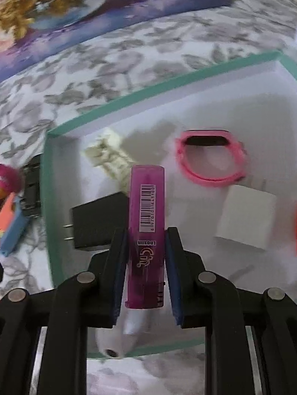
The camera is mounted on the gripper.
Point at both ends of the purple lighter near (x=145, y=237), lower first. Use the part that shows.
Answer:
(x=144, y=309) and (x=145, y=165)
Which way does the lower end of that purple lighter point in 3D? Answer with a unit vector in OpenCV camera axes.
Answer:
(0.00, 0.98, -0.20)
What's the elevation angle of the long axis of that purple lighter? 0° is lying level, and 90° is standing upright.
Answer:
7°
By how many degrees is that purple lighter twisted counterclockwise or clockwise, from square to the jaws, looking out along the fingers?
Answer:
0°
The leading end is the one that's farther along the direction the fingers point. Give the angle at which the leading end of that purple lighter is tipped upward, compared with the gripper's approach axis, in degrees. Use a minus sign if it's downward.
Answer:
58
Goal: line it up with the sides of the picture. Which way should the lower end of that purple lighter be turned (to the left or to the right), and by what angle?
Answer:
0°
